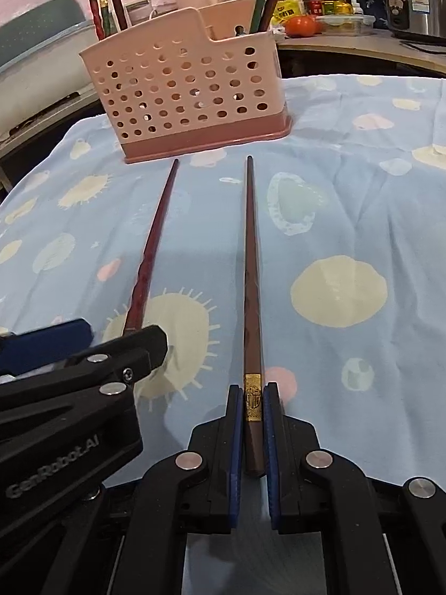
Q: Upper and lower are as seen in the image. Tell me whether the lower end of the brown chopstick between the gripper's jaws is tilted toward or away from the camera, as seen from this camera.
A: Toward
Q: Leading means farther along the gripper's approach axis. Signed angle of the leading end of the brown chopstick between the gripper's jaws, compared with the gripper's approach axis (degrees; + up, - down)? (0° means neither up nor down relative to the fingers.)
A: 34
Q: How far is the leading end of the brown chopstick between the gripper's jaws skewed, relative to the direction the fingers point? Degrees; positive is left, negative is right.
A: 1
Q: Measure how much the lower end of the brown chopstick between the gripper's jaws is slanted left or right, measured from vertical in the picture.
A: Right by 1 degree
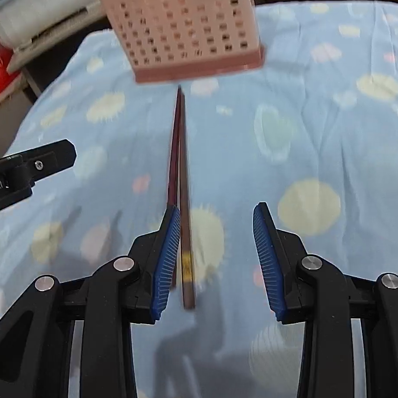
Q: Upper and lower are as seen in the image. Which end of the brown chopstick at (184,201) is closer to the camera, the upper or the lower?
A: Lower
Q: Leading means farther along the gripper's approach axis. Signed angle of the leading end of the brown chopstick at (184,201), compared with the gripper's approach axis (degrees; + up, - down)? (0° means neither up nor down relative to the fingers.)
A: 27
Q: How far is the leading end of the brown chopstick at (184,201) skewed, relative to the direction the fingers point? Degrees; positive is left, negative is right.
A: 7
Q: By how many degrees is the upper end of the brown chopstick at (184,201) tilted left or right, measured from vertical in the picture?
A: Left by 2 degrees
